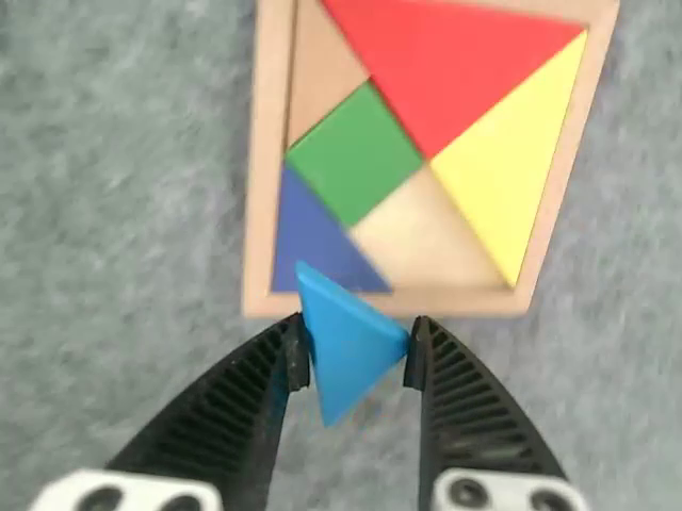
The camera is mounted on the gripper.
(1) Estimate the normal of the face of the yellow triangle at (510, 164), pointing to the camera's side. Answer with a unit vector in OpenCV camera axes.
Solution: x=0.26, y=0.42, z=-0.87
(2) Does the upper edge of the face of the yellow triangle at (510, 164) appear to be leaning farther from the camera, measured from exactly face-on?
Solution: No.
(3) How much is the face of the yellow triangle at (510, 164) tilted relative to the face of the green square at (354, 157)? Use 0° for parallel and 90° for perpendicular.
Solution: 2°.
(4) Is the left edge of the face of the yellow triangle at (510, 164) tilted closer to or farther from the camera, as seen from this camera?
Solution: Closer.
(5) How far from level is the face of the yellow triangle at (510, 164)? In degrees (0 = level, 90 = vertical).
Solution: 2°.
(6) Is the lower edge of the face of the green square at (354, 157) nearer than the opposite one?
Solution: No.
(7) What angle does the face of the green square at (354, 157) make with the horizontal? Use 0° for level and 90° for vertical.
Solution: 0°.
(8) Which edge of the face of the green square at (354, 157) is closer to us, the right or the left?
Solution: Left.
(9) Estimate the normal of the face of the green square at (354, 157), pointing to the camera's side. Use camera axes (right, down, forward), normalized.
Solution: x=0.30, y=0.42, z=-0.86
